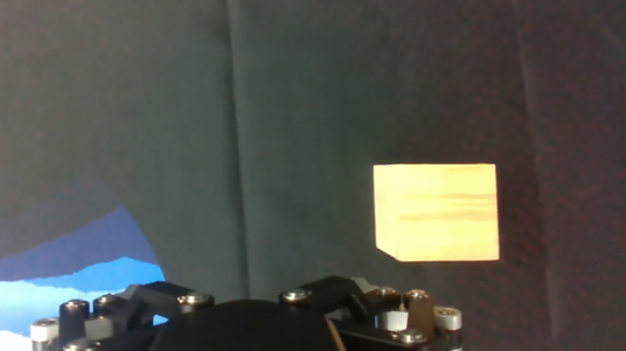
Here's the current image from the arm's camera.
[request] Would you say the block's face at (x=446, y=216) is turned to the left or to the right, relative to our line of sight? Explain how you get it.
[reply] Normal (right, down, forward): [0.10, -0.02, -1.00]
Result: To the right
